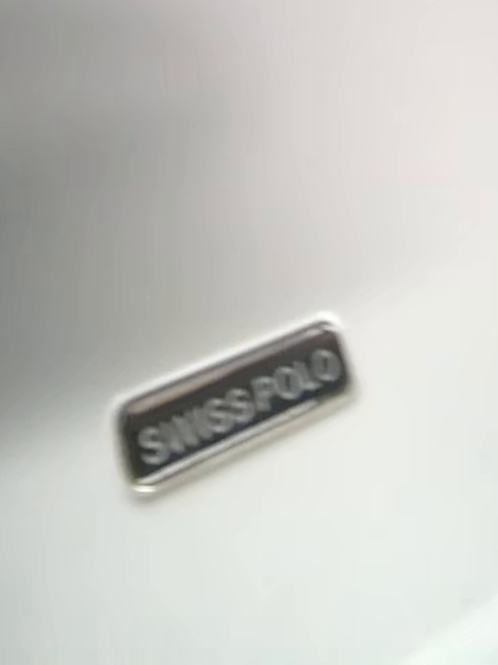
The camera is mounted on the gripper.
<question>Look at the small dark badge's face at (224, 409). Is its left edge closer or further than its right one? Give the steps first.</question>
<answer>Normal (right, down, forward): x=0.41, y=-0.03, z=-0.91
Result: Closer.</answer>
